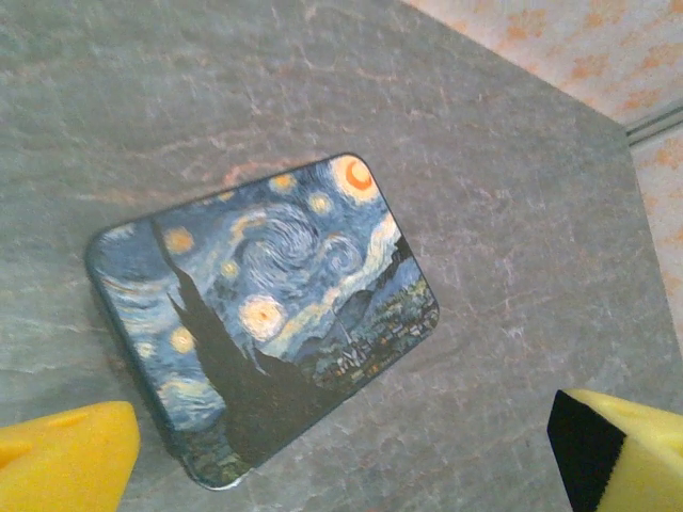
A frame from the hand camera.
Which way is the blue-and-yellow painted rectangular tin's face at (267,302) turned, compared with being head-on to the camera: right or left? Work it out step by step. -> Normal (right, down, forward): x=0.51, y=-0.26, z=-0.82
Result: Right
